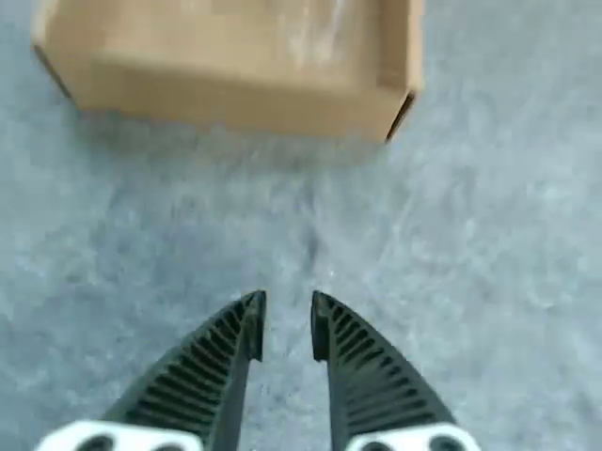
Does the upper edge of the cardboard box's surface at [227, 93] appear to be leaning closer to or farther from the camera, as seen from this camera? closer
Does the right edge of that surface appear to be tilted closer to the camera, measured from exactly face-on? yes
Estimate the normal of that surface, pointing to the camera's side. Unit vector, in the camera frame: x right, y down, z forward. (-0.08, 0.93, -0.35)
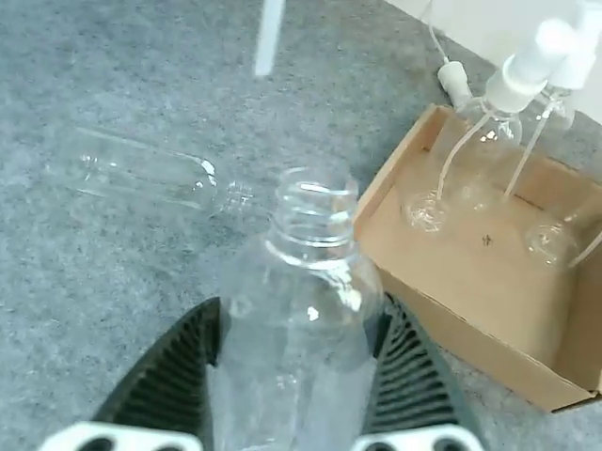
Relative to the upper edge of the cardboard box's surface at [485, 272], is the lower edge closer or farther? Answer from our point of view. closer
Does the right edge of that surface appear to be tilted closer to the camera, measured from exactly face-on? no
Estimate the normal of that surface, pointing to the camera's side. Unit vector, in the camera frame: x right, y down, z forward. (0.12, -0.56, -0.82)
